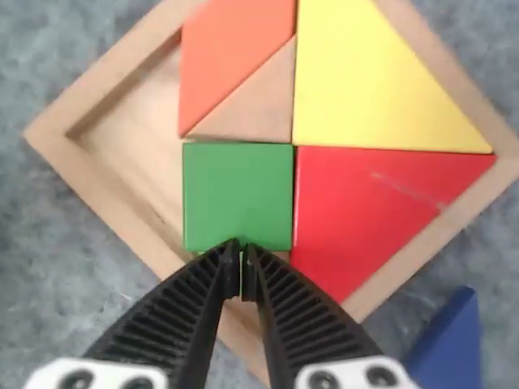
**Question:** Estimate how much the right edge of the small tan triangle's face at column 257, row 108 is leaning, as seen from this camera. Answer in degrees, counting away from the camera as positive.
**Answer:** 0

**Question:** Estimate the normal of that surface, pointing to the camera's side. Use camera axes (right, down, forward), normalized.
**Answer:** (0.00, 0.10, -0.99)

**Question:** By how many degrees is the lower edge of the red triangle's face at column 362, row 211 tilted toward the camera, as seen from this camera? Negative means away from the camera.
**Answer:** -7

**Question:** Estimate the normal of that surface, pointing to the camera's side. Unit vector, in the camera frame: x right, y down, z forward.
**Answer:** (0.02, 0.08, -1.00)

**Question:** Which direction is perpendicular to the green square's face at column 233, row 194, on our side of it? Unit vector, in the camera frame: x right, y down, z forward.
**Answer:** (0.00, 0.09, -1.00)

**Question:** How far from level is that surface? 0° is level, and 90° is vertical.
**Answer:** 3°

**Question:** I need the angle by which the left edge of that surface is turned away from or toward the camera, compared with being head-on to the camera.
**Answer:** 4° away from the camera

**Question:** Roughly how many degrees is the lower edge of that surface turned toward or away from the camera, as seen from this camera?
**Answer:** 5° away from the camera

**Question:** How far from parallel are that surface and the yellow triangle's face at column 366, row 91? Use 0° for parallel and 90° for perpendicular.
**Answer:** 2°

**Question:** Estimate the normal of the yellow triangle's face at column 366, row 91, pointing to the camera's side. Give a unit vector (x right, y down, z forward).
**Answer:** (0.04, 0.08, -1.00)

